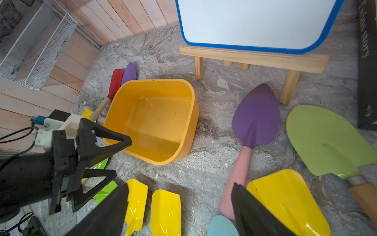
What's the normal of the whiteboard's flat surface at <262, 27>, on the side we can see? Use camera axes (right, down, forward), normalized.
(-0.63, 0.64, -0.43)
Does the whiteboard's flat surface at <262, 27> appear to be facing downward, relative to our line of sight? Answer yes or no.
Yes
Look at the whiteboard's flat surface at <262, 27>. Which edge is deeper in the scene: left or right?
Left
